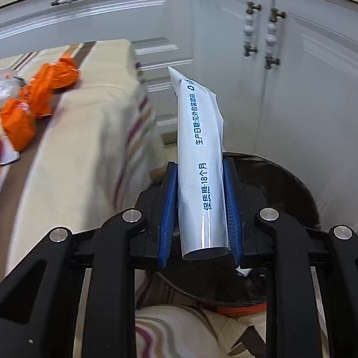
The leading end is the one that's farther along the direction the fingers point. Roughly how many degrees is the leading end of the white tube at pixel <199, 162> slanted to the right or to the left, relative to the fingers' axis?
To the left by 2°
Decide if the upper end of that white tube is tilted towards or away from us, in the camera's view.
Away from us
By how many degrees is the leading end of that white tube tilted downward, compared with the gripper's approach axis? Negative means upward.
-32
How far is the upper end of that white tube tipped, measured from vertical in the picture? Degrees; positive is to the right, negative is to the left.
-2
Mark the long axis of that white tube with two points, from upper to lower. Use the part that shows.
<195, 66> and <203, 258>
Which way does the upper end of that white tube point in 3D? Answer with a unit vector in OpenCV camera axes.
(0.01, -0.89, 0.46)
